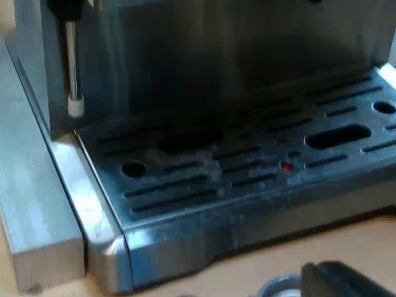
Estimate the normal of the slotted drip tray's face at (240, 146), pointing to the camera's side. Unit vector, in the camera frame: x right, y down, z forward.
[0.10, -0.74, -0.66]
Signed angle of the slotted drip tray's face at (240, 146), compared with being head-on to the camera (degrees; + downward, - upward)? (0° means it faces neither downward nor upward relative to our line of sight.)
-49
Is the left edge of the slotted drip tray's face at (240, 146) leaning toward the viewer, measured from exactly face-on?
yes
